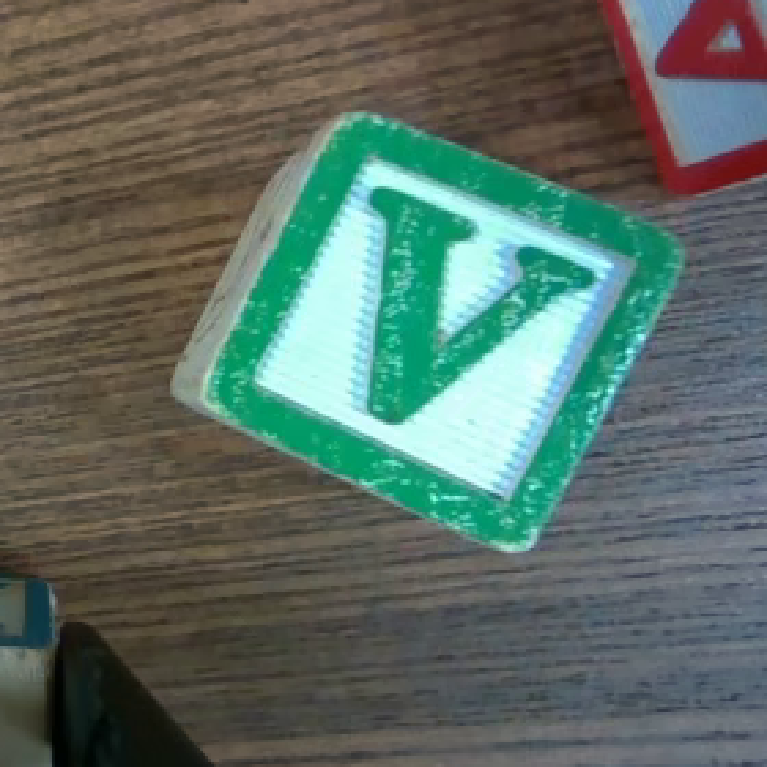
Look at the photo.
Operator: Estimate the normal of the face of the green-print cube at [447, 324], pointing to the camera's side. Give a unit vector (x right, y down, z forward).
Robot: x=0.26, y=0.02, z=-0.97
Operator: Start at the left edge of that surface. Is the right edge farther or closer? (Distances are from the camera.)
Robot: Farther
